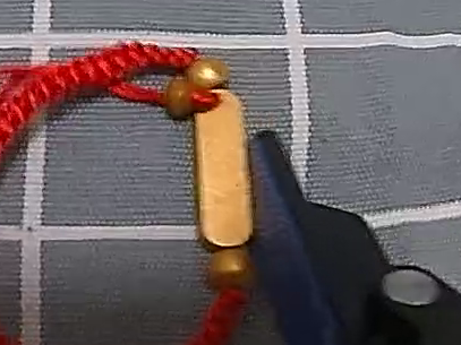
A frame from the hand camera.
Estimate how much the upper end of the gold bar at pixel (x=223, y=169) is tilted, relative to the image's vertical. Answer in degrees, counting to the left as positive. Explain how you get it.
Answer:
Ends: upper (x=219, y=90); lower (x=225, y=248)
Result: 2
